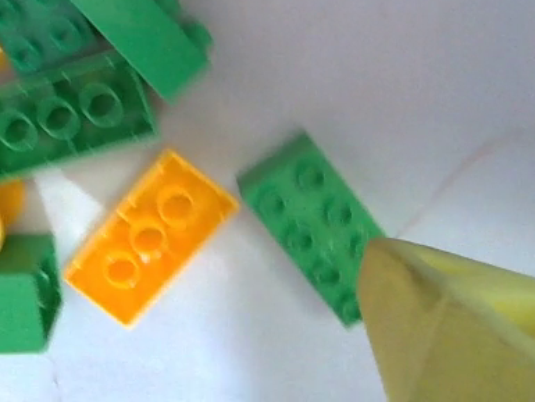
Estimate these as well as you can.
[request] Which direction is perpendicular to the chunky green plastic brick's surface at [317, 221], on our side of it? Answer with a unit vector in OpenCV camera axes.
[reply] [0.14, 0.40, -0.90]
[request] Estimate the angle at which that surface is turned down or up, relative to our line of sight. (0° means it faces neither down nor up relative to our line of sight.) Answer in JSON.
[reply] {"direction": "down", "degrees": 26}
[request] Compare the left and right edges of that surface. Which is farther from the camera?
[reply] the right edge
